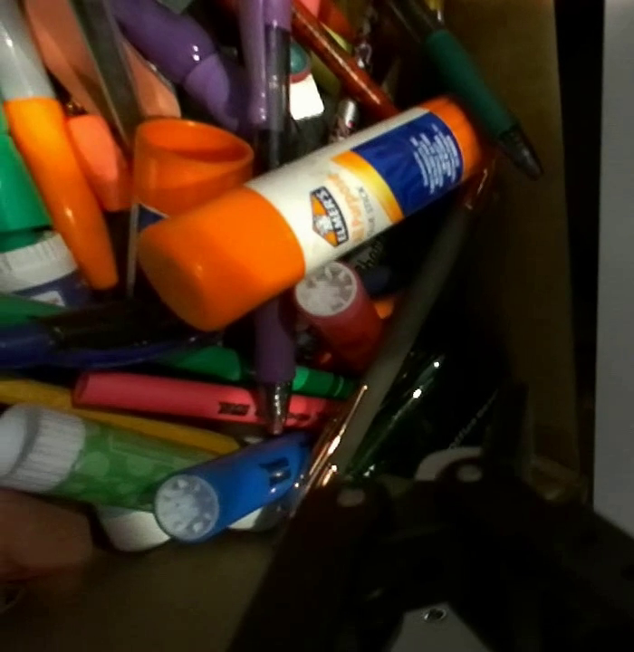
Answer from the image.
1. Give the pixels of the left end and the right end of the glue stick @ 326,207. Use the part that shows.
160,297 and 473,128
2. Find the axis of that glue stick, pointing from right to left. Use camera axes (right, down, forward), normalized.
(-0.75, 0.55, -0.37)
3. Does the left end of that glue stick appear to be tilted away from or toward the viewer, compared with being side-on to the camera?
Toward
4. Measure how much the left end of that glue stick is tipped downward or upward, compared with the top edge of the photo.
Down by 28°
